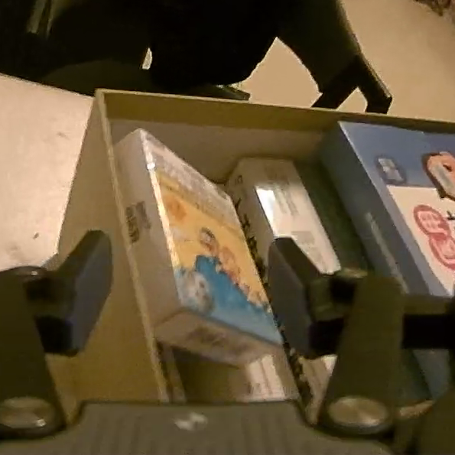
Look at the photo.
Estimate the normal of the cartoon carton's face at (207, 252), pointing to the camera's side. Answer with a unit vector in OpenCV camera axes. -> [0.80, -0.46, -0.40]
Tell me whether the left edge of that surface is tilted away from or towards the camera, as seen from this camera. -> Towards the camera
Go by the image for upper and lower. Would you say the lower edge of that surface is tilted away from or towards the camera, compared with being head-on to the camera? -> Towards the camera
